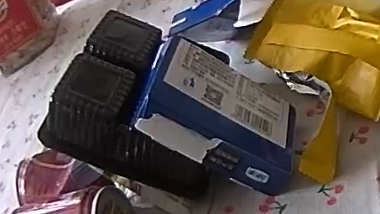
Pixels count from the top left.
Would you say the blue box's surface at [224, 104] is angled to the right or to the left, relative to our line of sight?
To the right.

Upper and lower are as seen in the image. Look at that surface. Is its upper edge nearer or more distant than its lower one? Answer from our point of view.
More distant.

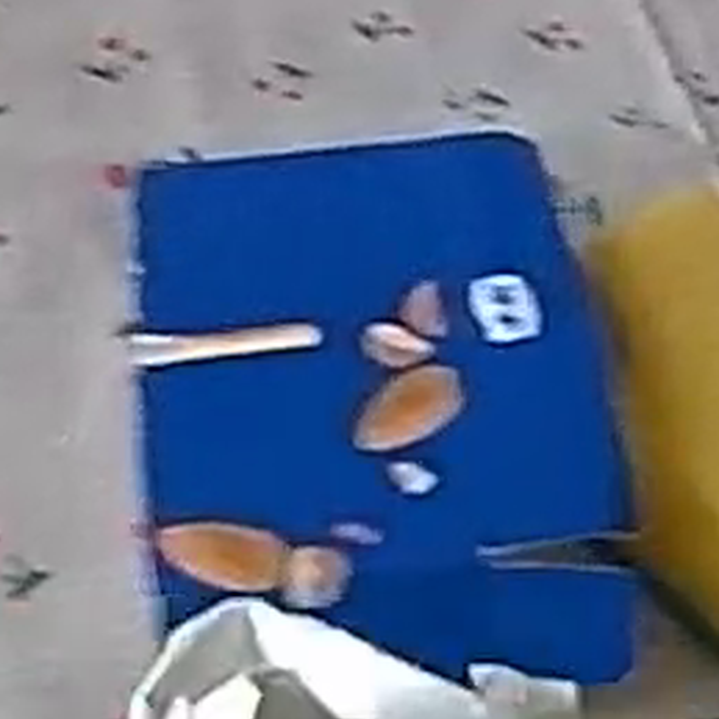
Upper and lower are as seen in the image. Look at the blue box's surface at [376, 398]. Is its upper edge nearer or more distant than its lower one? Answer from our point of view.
More distant.

